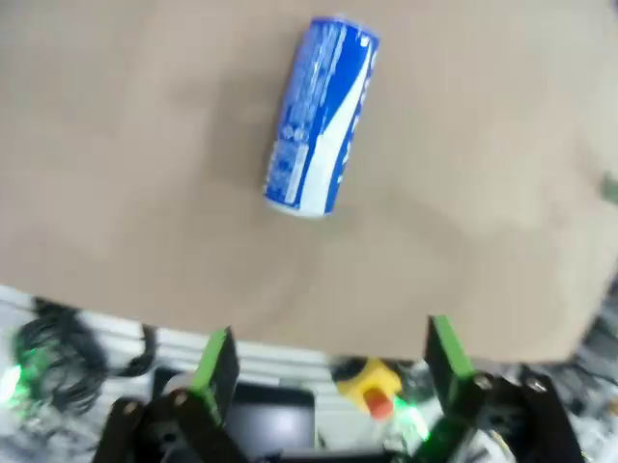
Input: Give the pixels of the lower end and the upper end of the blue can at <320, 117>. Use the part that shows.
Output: <298, 215> and <343, 19>
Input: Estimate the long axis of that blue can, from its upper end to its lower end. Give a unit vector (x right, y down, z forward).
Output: (-0.22, 0.94, 0.25)
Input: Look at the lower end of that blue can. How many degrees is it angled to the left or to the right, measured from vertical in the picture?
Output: 13 degrees to the left
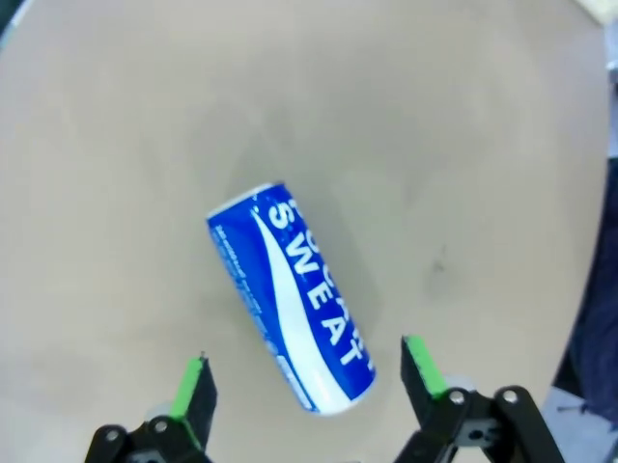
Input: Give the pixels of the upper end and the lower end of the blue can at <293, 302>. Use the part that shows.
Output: <242, 194> and <348, 407>
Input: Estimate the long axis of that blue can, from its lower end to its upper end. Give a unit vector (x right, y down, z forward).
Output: (-0.42, -0.90, -0.06)
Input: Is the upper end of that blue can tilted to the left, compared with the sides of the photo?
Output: Yes
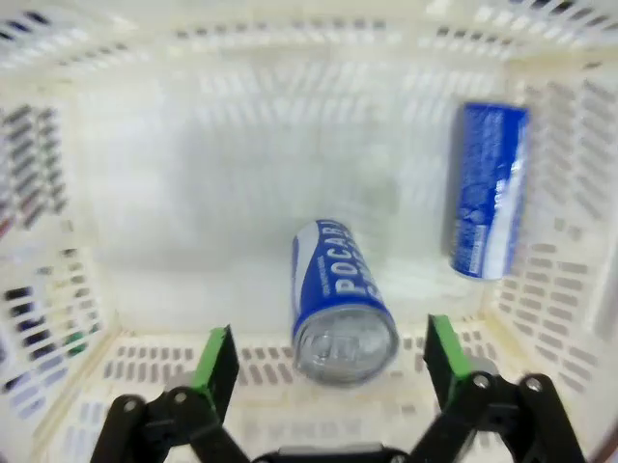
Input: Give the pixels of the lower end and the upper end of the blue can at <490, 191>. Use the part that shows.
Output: <477, 278> and <497, 104>
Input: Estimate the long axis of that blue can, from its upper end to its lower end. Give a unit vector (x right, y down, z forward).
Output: (0.00, 0.95, 0.32)
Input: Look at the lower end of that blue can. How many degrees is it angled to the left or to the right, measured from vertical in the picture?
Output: 7 degrees to the left
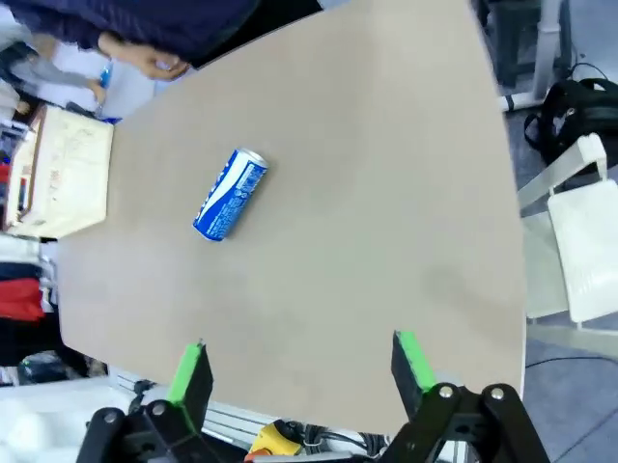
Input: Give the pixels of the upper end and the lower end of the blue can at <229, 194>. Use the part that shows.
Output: <253, 152> and <206, 237>
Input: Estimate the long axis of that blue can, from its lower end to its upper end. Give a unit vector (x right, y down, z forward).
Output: (0.54, -0.80, -0.26)
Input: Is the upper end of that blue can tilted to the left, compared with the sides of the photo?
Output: No
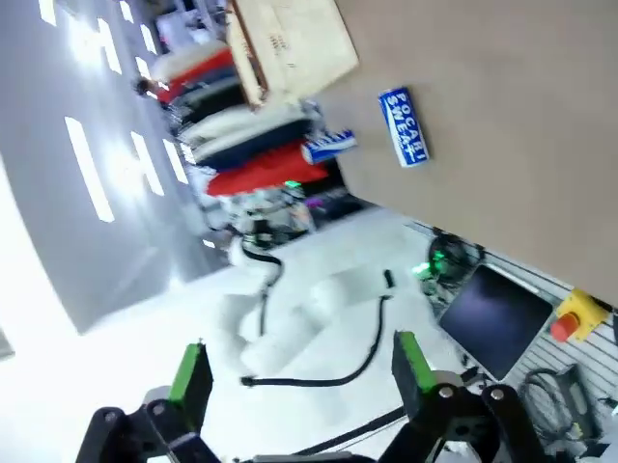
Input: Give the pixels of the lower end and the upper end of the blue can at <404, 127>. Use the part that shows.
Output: <415, 165> and <391, 90>
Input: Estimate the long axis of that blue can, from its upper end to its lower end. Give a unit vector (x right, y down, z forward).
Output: (0.32, 0.93, 0.18)
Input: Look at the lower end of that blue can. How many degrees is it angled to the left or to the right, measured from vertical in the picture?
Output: 18 degrees to the right
